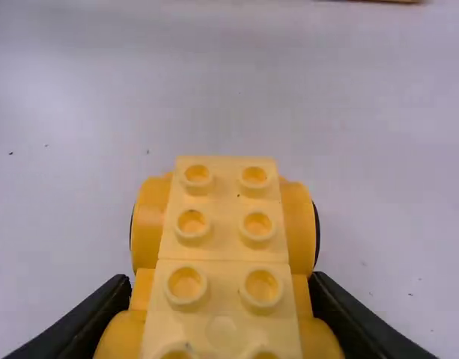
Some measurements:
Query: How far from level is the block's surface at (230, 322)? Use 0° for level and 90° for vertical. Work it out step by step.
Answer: Normal (right, down, forward): x=0.07, y=-0.73, z=-0.69
Up: x=0.04, y=-0.65, z=-0.76
Result: 6°
